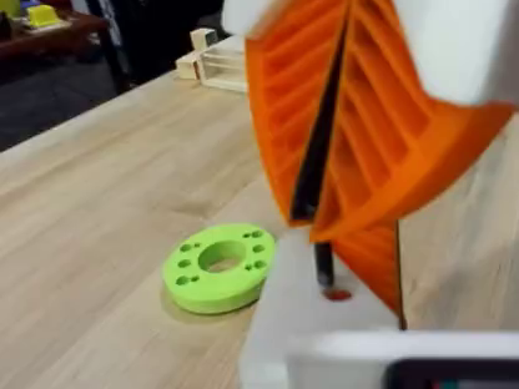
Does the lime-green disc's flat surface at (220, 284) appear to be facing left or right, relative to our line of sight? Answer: left
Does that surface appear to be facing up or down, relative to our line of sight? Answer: up
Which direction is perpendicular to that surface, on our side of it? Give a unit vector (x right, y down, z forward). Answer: (-0.16, -0.80, -0.57)
